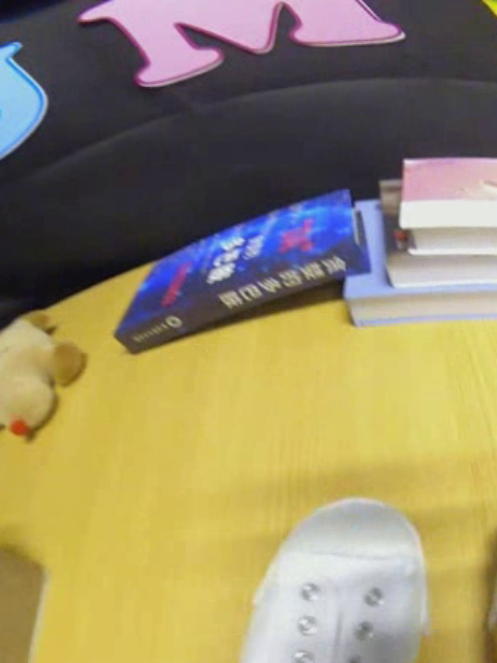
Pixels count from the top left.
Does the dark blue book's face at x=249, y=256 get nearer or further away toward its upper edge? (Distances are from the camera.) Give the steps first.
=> Normal (right, down, forward): [-0.51, -0.71, -0.48]
Result: Further away.
